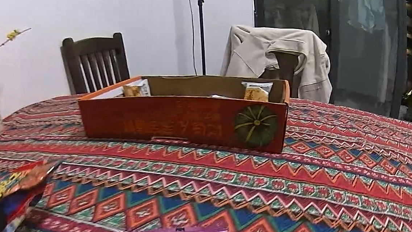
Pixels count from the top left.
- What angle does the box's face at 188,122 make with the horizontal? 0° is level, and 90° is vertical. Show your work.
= Normal (right, down, forward): x=-0.27, y=0.32, z=-0.91
Up: x=-0.02, y=-0.96, z=-0.28
Result: 87°.
